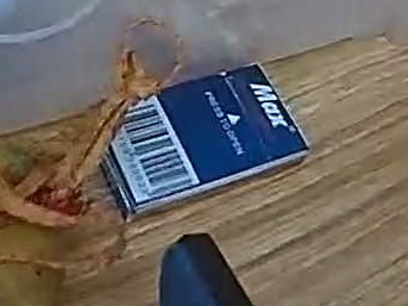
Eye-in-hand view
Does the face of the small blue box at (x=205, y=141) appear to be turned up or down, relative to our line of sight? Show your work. Normal (right, down, forward): (0.25, -0.53, -0.81)
Result: Up.
